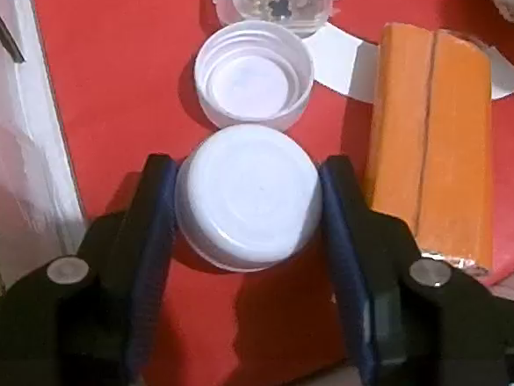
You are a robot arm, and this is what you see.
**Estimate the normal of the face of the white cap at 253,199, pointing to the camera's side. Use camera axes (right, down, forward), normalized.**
(0.13, -0.33, -0.94)

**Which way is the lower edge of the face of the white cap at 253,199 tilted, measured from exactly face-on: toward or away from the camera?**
toward

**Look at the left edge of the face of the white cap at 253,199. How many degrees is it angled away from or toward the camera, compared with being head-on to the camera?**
7° toward

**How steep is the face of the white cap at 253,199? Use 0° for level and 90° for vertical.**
8°

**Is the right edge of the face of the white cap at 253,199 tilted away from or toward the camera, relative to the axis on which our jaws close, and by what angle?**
5° away

